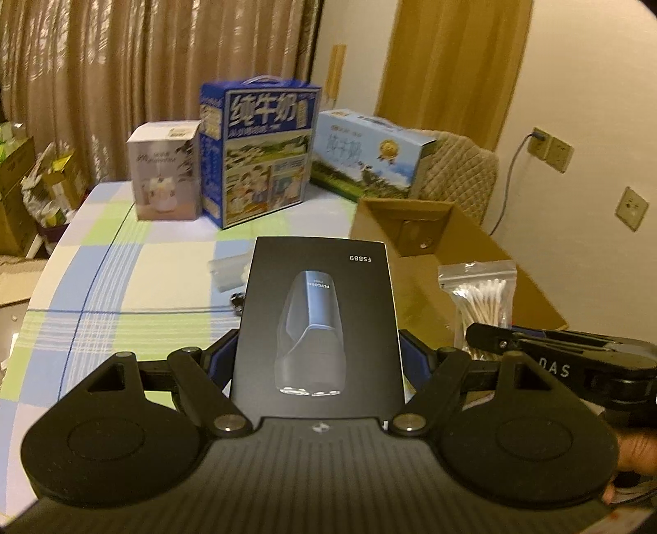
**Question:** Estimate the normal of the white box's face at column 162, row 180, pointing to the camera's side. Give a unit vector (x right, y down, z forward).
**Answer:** (0.22, 0.65, -0.73)

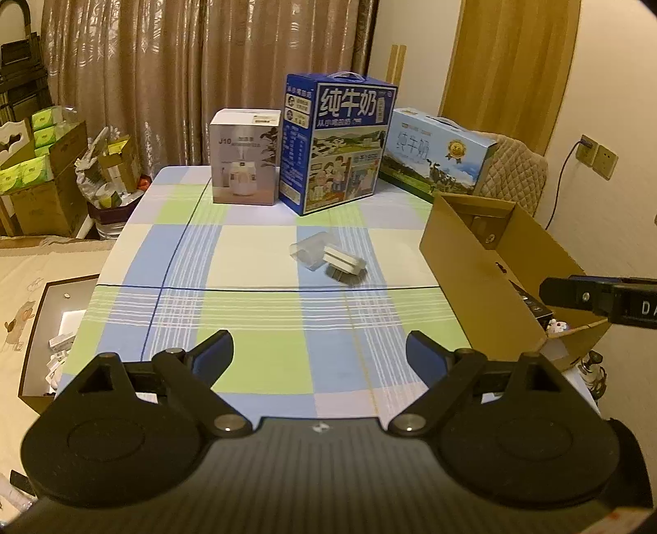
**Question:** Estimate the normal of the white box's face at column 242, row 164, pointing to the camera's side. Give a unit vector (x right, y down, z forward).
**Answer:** (0.10, 0.67, -0.74)

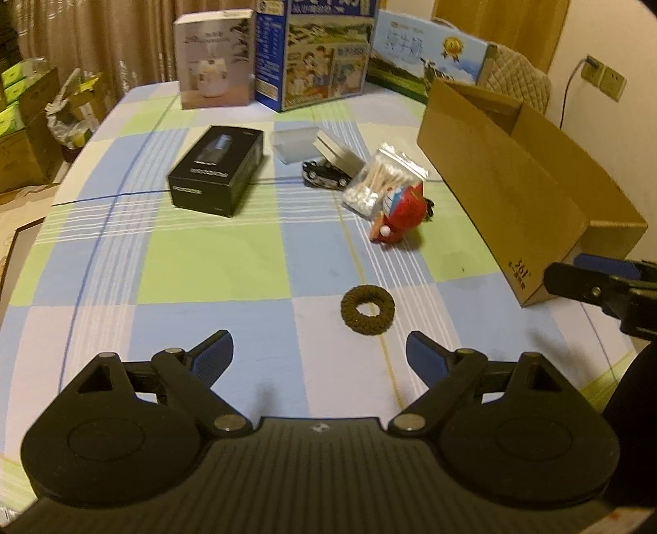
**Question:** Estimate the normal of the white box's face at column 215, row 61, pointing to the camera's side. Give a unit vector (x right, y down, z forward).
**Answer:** (0.14, 0.80, -0.59)

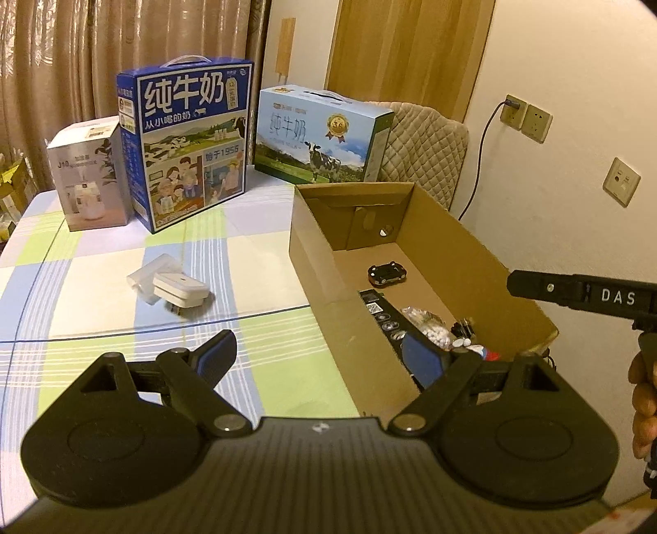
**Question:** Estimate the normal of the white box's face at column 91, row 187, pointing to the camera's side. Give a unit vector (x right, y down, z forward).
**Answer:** (0.33, 0.68, -0.66)

